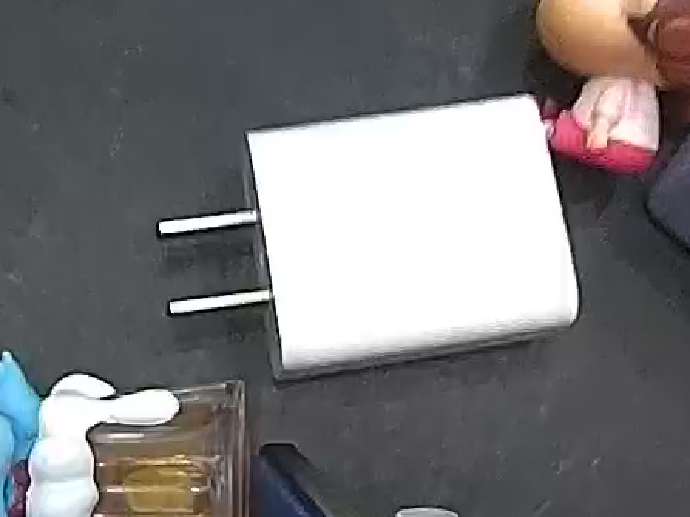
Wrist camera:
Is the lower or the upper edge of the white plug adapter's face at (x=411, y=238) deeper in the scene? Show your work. Normal (right, down, forward): [0.14, -0.19, -0.97]
Result: The upper edge.
